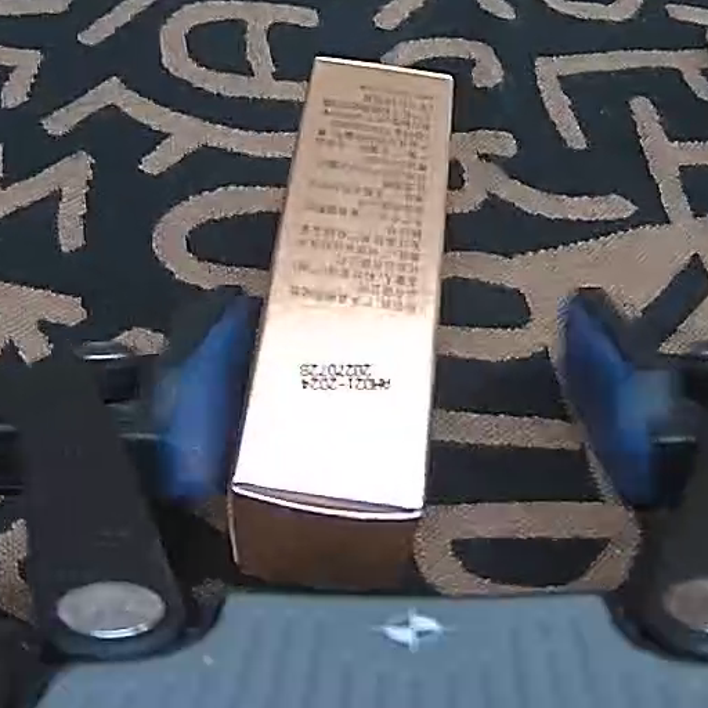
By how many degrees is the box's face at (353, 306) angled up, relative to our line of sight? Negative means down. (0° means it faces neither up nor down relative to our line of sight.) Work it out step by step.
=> Normal (right, down, forward): [0.05, -0.51, -0.86]
Result: 34
